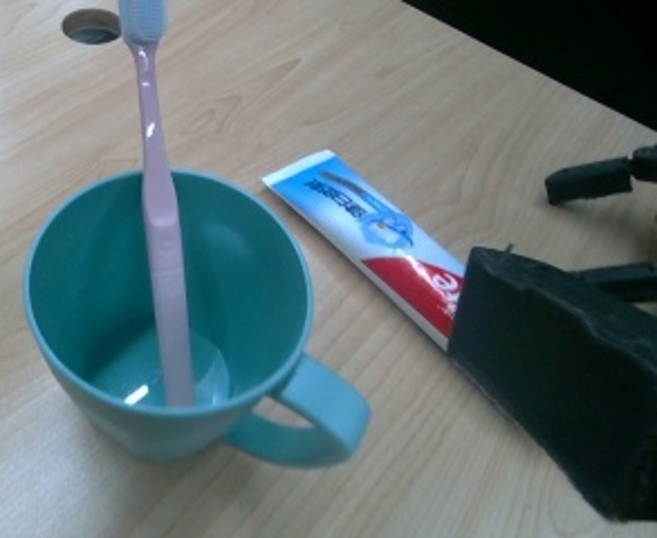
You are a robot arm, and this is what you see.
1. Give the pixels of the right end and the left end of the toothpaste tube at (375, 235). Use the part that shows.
(470, 328) and (288, 151)
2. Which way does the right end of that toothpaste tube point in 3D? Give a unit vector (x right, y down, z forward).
x=0.61, y=0.70, z=-0.38
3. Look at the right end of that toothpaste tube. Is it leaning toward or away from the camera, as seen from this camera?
toward
